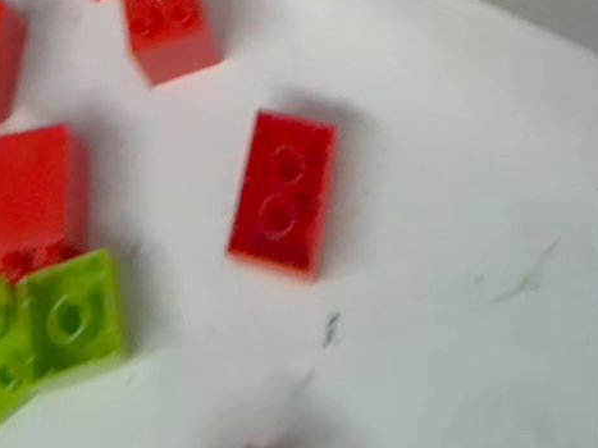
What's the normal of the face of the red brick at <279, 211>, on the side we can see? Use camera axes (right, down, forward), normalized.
x=0.00, y=-0.14, z=-0.99
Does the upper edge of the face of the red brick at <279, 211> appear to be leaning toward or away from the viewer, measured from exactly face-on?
Away from the viewer.
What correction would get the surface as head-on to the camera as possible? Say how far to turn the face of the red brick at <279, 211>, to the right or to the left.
Turn it to the right by 1°.
